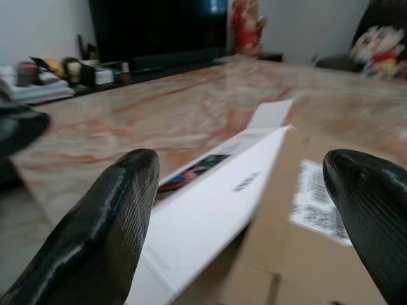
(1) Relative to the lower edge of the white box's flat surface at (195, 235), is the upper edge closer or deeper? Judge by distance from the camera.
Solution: deeper
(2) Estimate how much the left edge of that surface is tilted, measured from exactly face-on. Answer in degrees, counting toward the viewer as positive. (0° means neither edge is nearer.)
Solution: 4
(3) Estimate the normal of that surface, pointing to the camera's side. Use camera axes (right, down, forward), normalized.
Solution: [0.07, -0.87, -0.49]
